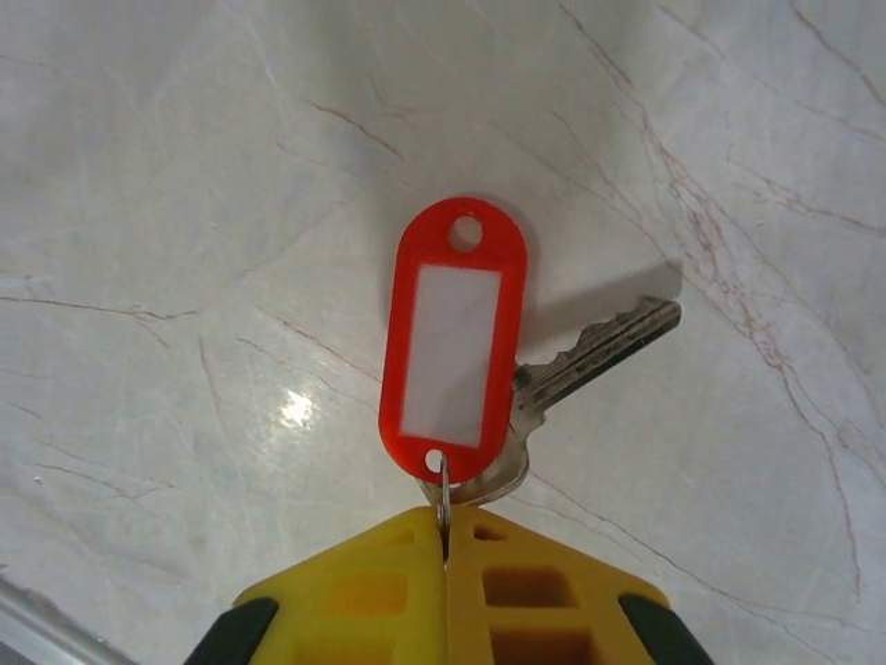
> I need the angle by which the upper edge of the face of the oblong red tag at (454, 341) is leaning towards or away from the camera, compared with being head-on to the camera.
4° towards the camera
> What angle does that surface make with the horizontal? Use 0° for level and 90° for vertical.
8°
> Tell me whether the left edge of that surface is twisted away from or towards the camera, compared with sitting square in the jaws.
away from the camera
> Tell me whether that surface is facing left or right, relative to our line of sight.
left
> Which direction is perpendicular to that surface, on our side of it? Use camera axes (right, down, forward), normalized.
(-0.18, 0.06, -0.98)
